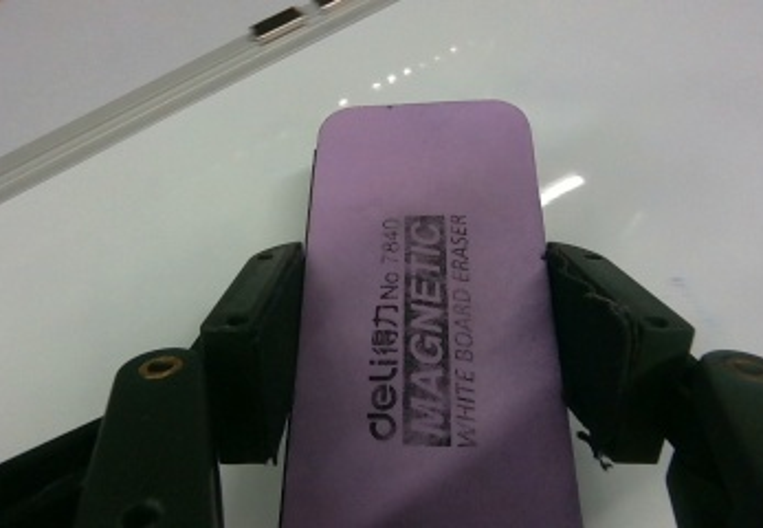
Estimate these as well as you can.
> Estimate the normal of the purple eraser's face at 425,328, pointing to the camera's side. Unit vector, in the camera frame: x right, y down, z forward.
(-0.06, -0.42, -0.91)
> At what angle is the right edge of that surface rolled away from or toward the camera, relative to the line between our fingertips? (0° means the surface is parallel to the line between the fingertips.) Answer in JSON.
{"direction": "toward", "degrees": 4}
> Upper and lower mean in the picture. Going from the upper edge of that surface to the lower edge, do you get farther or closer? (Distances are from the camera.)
closer
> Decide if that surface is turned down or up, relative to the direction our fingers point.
up
